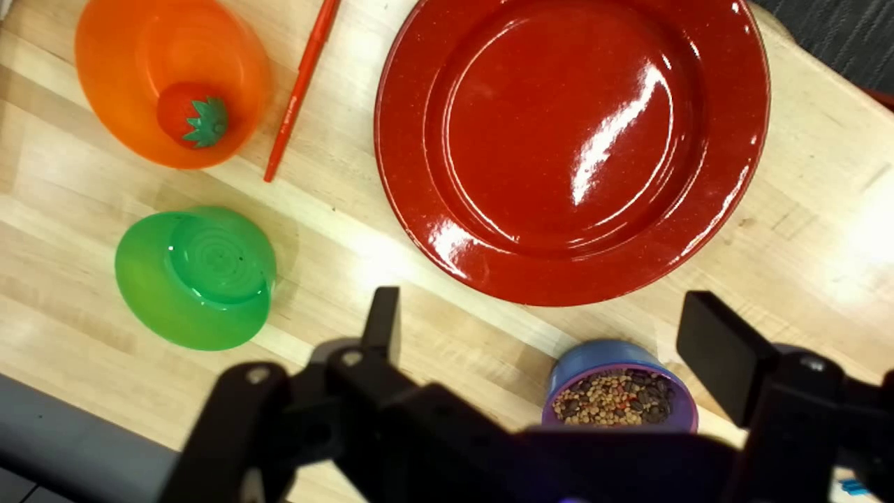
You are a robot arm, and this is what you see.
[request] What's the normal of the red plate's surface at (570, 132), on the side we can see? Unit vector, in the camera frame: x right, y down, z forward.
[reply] x=-0.07, y=0.40, z=-0.92
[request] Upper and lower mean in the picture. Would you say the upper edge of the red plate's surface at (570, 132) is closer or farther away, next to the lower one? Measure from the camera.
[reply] closer
